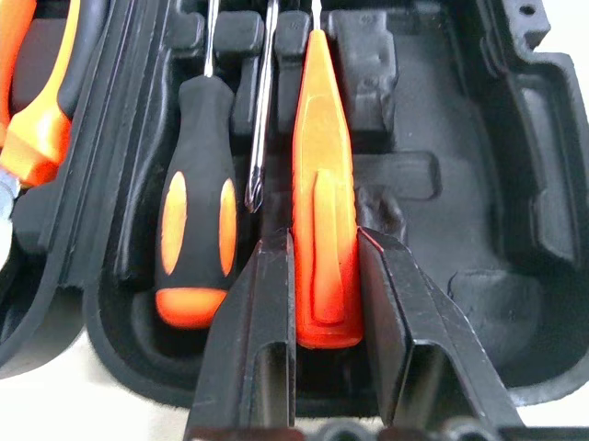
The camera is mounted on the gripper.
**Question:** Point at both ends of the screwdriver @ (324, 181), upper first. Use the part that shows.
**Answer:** (316, 0) and (332, 347)

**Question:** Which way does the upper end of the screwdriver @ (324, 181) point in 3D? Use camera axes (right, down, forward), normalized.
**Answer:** (0.00, -0.89, 0.45)

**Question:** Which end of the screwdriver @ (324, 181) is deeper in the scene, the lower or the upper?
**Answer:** upper

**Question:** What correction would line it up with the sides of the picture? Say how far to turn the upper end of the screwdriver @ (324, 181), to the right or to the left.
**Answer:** turn it right by 3 degrees

